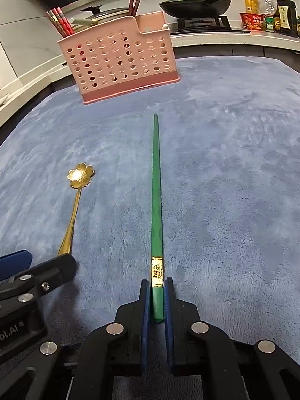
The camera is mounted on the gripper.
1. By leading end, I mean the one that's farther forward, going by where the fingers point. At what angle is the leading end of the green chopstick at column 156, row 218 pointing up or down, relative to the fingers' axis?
up by 42°
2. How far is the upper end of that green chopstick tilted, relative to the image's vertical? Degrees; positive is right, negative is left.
0
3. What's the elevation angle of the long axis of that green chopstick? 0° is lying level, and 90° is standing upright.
1°
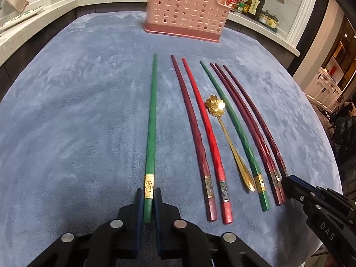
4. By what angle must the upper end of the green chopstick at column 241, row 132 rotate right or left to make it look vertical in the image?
turn it right by 24°
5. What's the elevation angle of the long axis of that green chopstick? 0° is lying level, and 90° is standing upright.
1°
